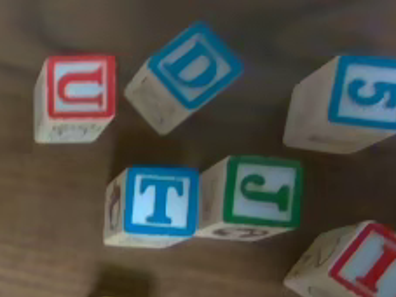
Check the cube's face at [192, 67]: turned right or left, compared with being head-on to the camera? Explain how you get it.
Normal (right, down, forward): (0.36, -0.31, -0.88)
Result: Right
